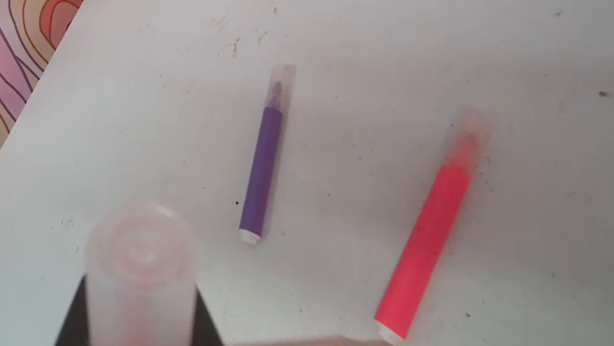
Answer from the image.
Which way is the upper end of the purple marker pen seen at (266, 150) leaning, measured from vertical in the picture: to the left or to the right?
To the right.
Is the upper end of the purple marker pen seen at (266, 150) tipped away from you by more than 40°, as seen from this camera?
No.
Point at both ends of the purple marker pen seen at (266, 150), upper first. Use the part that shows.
(283, 63) and (248, 243)
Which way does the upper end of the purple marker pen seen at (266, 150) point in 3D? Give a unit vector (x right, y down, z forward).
(0.18, -0.92, 0.36)
